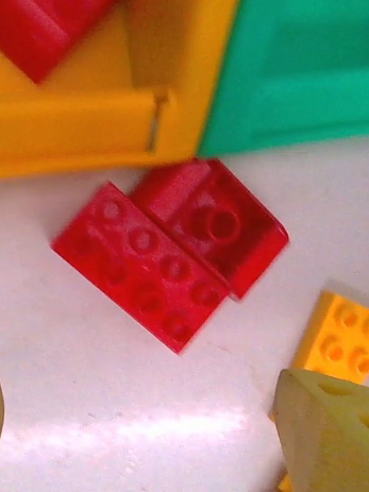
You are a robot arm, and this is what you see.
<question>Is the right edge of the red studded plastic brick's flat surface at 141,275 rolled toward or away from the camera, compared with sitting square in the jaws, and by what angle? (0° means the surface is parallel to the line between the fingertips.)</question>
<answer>9° away</answer>
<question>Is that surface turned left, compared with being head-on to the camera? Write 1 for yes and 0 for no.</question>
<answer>0</answer>
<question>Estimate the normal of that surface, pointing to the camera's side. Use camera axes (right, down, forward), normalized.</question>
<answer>(0.27, 0.14, -0.95)</answer>
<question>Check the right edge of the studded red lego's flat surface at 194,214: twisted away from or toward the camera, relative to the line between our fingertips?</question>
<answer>Away</answer>
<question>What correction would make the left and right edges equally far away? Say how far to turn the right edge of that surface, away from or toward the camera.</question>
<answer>Turn it 18° toward the camera</answer>
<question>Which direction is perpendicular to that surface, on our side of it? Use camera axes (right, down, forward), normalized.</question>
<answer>(0.29, 0.11, -0.95)</answer>
